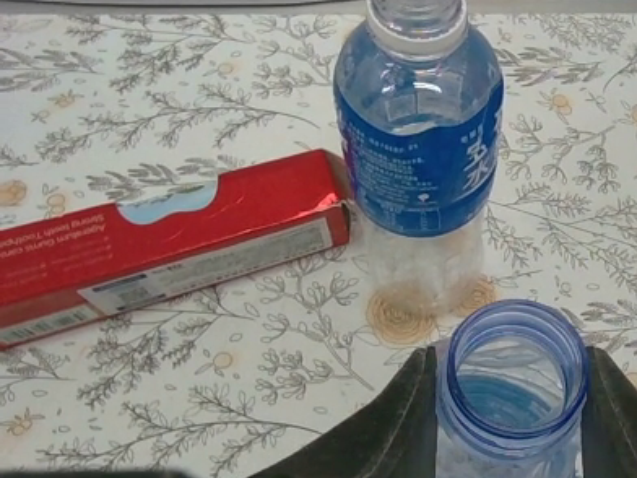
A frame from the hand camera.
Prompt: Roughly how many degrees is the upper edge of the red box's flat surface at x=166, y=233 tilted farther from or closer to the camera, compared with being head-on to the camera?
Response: Farther by 26 degrees

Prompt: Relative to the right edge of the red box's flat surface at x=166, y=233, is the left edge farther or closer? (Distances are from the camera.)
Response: Farther

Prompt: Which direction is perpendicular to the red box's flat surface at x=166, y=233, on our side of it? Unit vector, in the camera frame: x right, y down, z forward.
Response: x=-0.13, y=-0.41, z=-0.90

